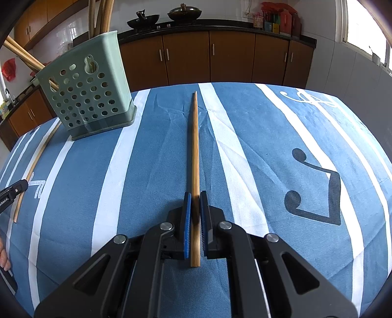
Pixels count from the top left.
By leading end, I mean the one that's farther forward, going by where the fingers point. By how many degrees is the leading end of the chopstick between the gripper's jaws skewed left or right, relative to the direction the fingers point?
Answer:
0°
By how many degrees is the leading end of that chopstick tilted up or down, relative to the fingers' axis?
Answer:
Up by 35°
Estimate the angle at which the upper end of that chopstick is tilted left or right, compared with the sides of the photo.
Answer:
0°
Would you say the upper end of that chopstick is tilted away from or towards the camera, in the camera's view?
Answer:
Away
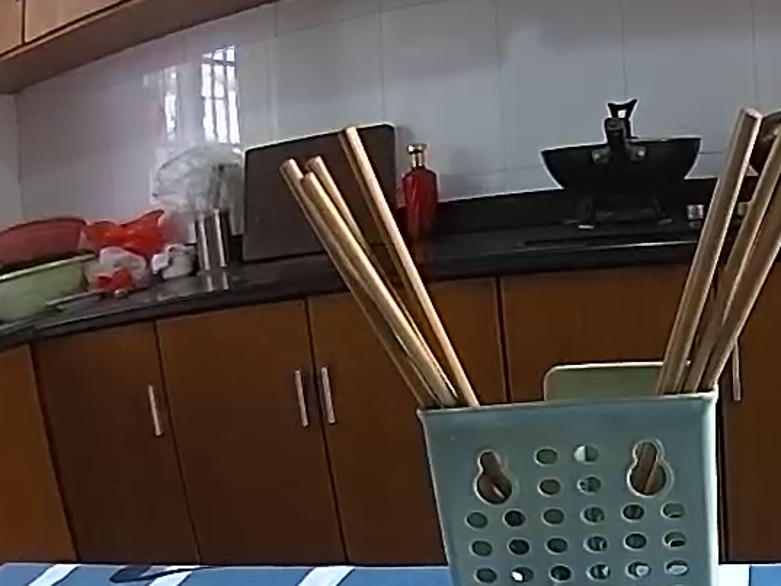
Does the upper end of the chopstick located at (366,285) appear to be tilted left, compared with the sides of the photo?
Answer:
Yep
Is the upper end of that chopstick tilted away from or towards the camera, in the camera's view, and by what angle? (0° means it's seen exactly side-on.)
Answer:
Towards by 20°
